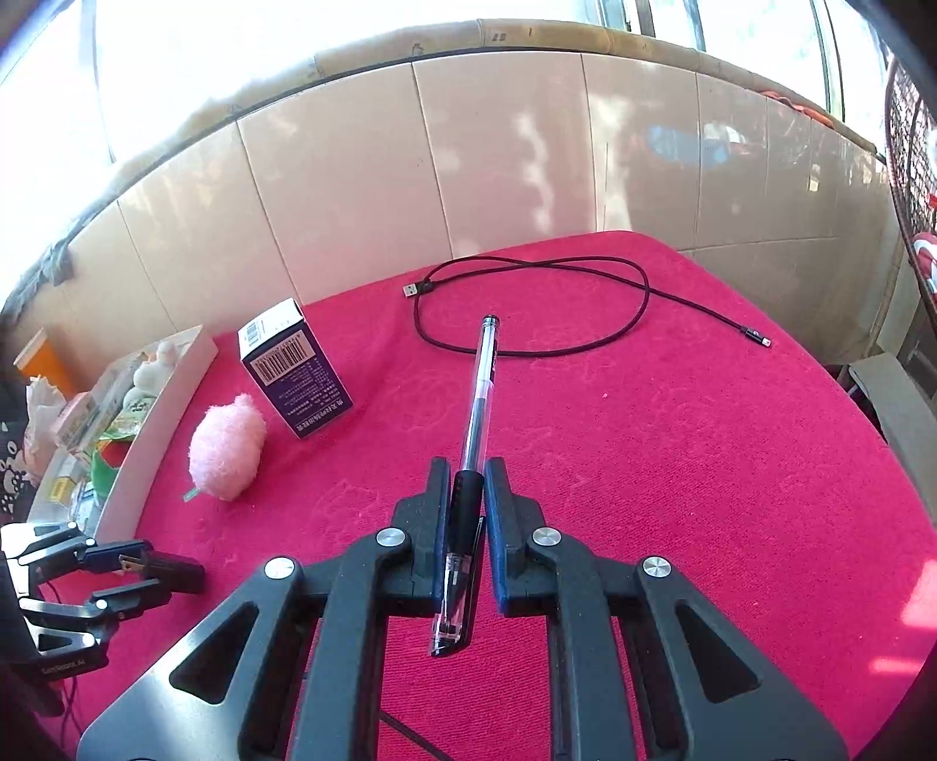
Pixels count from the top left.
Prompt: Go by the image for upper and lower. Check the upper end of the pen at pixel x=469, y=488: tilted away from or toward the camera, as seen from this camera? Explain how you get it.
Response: Ends: upper x=490, y=315; lower x=445, y=657
Axis, lower to upper (right, down, forward): (0.12, -0.76, 0.64)
Result: Away

